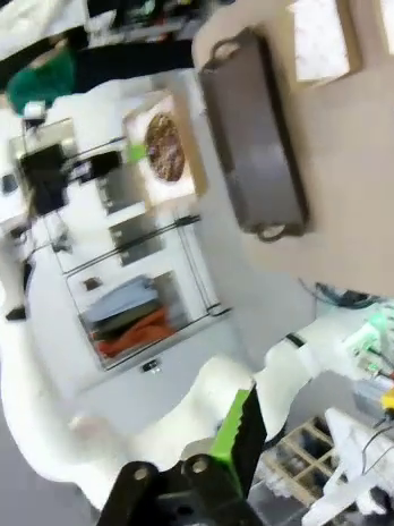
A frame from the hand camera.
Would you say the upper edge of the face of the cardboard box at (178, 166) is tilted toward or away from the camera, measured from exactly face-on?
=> toward
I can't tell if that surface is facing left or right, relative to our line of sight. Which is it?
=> left
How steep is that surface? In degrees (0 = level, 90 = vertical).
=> 26 degrees
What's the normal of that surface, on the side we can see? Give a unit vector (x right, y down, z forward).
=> [-0.67, 0.38, -0.64]
